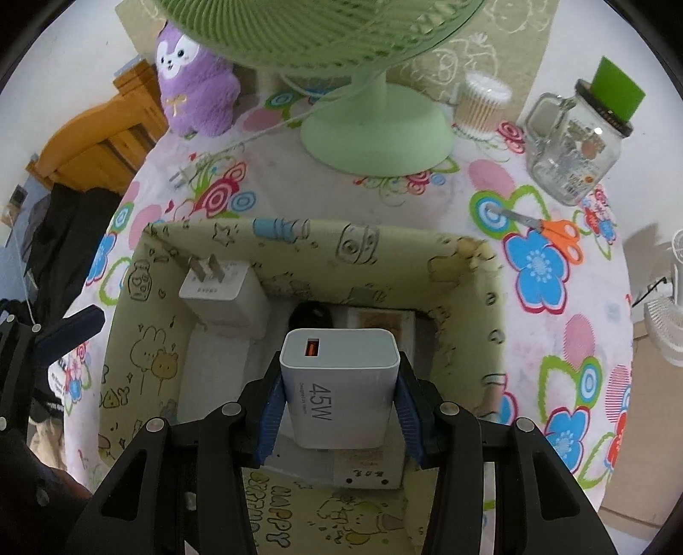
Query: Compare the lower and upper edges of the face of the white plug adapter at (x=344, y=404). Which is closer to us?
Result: Upper.
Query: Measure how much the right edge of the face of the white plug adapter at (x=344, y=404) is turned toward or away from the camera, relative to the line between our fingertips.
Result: Toward by 1 degree.
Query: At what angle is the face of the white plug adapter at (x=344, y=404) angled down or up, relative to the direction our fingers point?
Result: Down by 12 degrees.
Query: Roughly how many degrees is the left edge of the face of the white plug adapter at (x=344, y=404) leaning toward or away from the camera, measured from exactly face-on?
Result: 0 degrees.
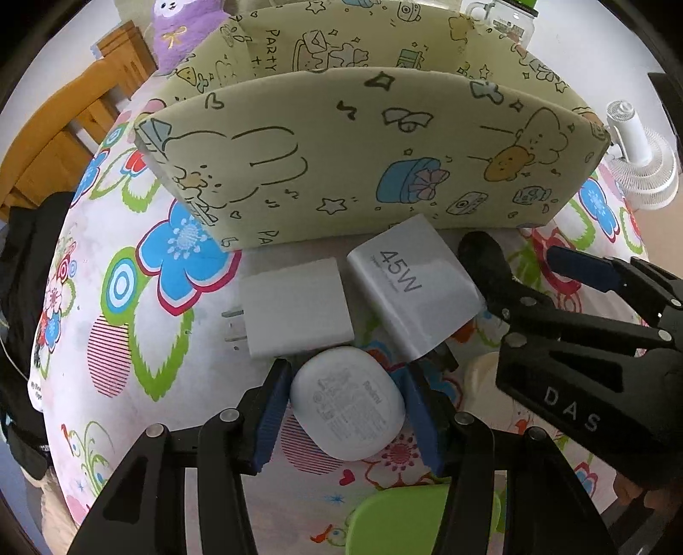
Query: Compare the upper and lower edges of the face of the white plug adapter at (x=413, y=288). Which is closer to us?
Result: Lower.
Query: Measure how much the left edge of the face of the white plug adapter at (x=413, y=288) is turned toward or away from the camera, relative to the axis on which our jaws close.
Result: Away by 5 degrees.
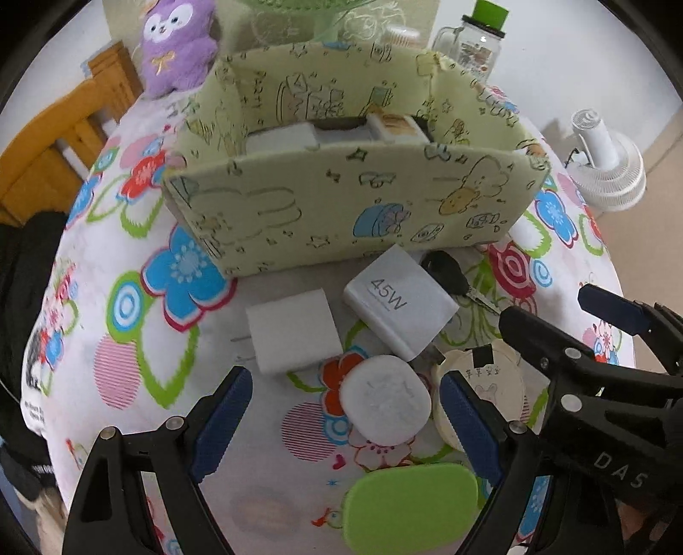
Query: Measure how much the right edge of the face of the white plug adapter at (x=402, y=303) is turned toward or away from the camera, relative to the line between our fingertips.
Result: Away by 4 degrees.
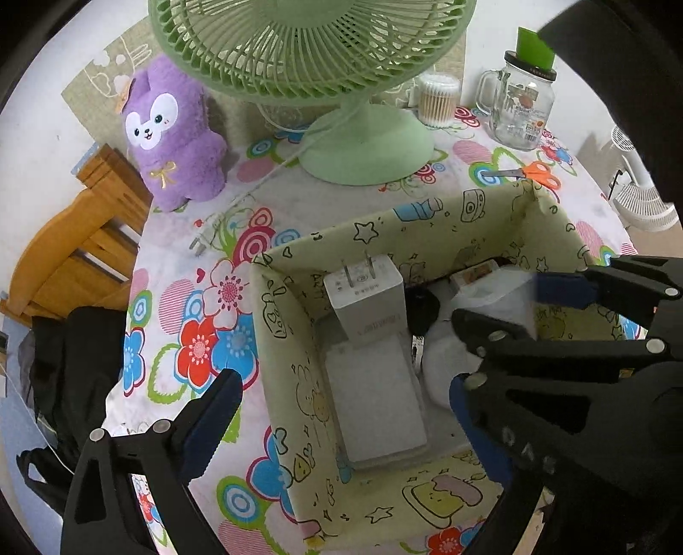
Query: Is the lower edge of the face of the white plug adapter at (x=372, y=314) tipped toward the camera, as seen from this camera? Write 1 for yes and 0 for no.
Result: 0
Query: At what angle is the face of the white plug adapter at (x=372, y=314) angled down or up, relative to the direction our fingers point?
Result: Down by 30 degrees.
